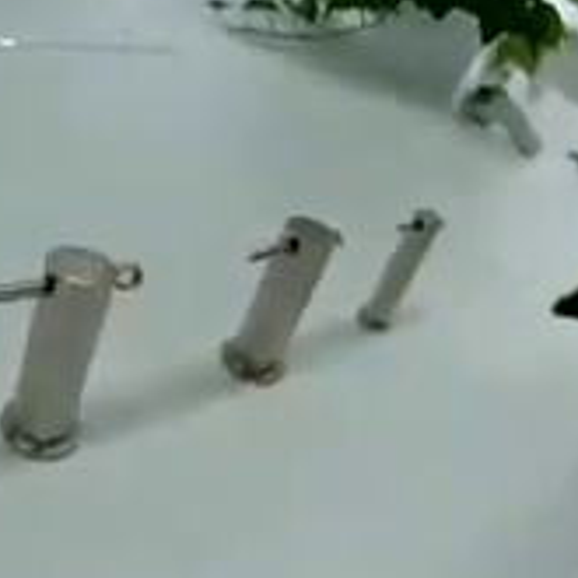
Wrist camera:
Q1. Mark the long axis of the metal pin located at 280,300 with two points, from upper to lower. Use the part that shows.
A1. 314,219 and 245,380

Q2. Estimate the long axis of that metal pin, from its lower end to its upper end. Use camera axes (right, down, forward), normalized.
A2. x=0.35, y=-0.80, z=-0.48

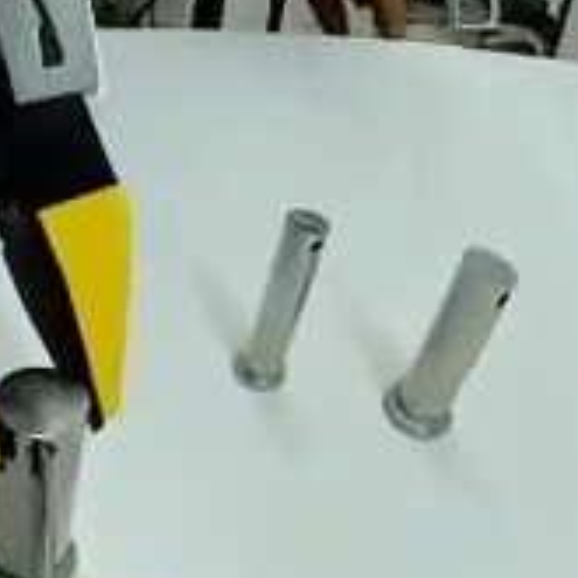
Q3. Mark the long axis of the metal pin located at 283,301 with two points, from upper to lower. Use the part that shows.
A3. 311,211 and 252,389

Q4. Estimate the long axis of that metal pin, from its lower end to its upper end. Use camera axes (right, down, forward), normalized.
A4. x=0.26, y=-0.78, z=-0.57

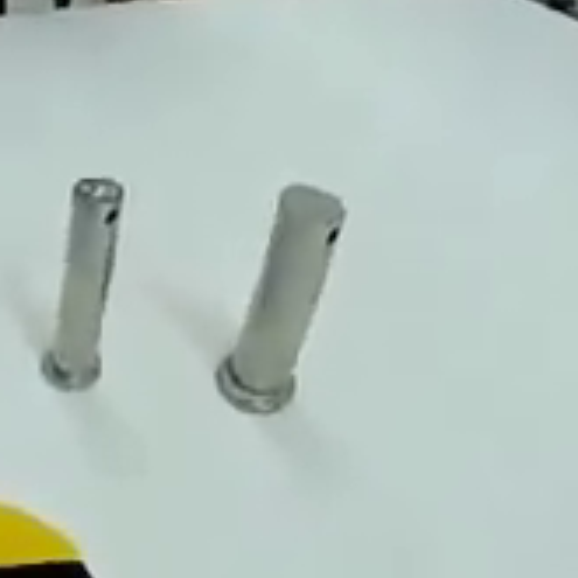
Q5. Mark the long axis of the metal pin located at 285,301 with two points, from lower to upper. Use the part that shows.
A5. 245,411 and 316,189

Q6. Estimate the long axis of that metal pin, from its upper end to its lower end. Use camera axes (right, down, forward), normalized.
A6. x=-0.26, y=0.81, z=0.52

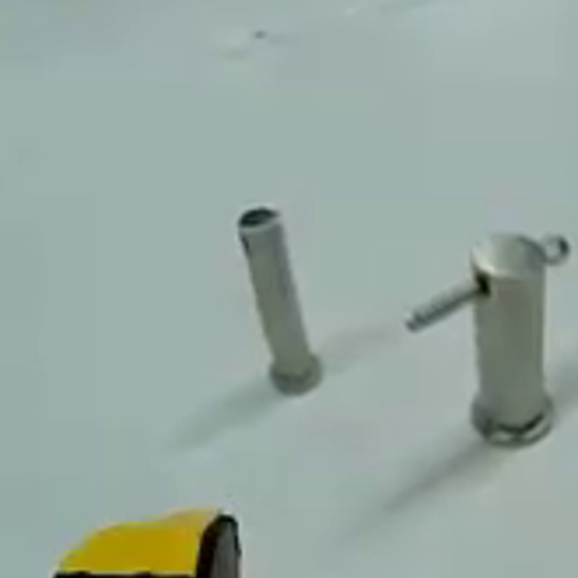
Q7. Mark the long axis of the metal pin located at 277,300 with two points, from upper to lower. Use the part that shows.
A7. 256,207 and 301,392

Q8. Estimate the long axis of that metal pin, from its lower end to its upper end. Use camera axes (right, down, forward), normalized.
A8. x=-0.17, y=-0.77, z=-0.62

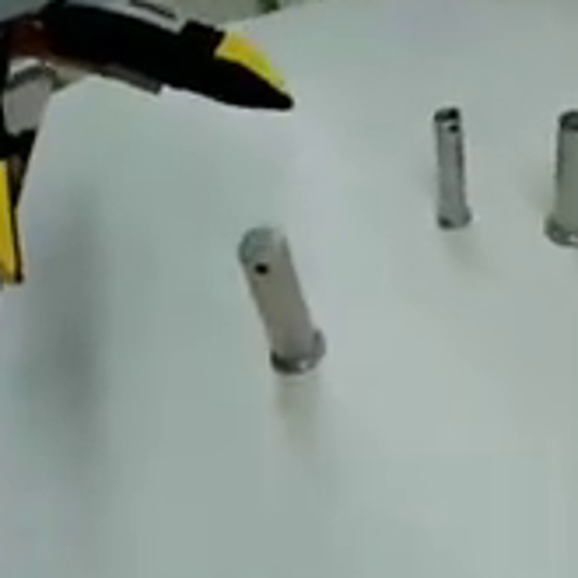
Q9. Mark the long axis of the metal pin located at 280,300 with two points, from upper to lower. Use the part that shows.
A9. 257,228 and 304,372

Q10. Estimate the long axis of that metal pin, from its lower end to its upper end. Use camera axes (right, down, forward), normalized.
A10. x=-0.24, y=-0.71, z=-0.66

